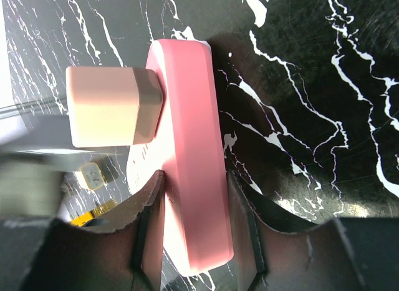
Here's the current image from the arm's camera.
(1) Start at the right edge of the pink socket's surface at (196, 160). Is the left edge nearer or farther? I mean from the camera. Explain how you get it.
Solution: Normal (right, down, forward): (0.24, 0.00, -0.97)
Result: Nearer.
